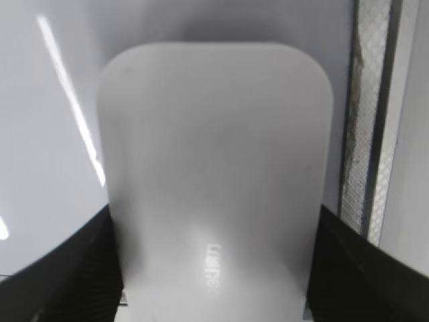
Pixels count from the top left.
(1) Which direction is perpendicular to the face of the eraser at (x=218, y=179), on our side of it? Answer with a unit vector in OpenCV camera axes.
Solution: [-0.02, 0.41, -0.91]
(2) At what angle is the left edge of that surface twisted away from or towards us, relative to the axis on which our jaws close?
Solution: Away from us by 3°.
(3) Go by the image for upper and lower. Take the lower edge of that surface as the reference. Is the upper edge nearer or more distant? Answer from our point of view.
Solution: Nearer.
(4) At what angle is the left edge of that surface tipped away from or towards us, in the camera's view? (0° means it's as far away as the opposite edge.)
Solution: Away from us by 1°.
